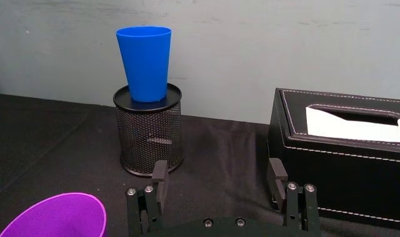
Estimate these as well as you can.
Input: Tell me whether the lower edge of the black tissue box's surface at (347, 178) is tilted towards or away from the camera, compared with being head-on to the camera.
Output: away
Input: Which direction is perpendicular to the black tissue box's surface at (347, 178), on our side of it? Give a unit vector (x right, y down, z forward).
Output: x=-0.16, y=0.50, z=-0.85
